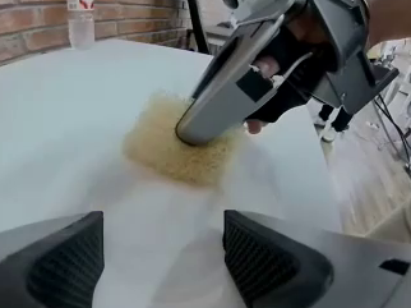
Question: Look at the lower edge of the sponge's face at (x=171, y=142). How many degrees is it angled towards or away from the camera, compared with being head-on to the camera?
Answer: 1° away

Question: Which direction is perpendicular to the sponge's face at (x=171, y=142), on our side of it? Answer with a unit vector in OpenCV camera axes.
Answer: [0.15, 0.08, -0.99]

